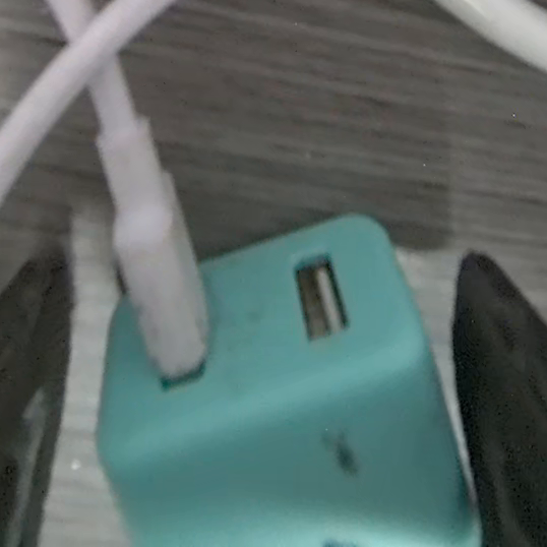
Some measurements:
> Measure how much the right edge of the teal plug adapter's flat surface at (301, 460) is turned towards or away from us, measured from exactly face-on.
8° away
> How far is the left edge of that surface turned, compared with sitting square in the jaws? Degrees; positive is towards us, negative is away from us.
2
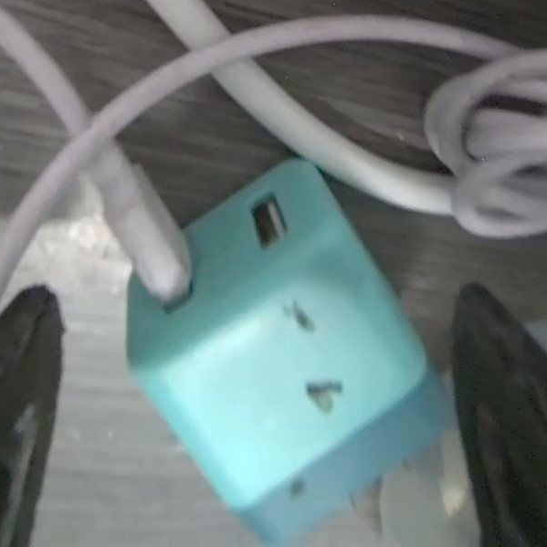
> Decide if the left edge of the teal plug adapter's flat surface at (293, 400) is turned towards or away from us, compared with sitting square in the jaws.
towards
